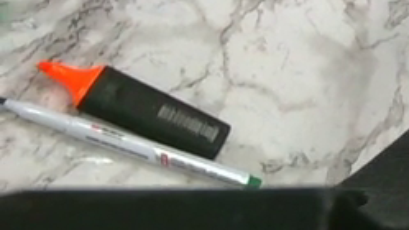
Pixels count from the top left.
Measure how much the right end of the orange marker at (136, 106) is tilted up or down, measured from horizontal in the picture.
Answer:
down by 24°
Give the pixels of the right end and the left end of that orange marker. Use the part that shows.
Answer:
(222, 145) and (39, 63)
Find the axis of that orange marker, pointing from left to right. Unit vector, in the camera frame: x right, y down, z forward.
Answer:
(0.88, 0.47, 0.05)
